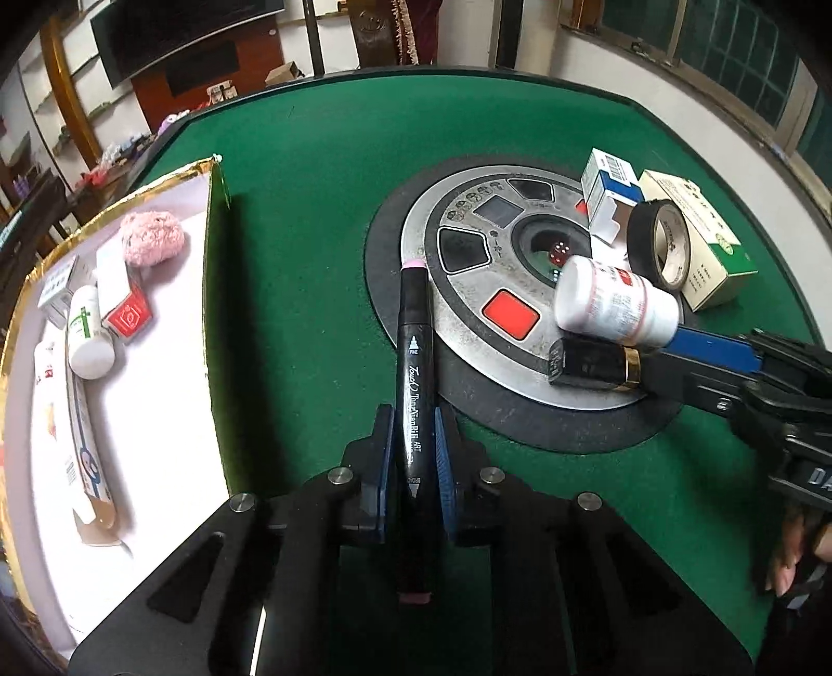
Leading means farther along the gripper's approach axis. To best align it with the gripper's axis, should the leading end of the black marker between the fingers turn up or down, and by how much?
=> turn it down by 44 degrees
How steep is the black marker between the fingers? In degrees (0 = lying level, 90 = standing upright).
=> 2 degrees
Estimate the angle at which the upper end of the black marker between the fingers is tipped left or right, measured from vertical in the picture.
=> left by 1 degree
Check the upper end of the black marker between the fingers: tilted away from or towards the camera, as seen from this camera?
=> away
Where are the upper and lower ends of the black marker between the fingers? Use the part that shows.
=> 413,260 and 419,603
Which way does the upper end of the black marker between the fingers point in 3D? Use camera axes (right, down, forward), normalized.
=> x=-0.02, y=-0.86, z=0.51
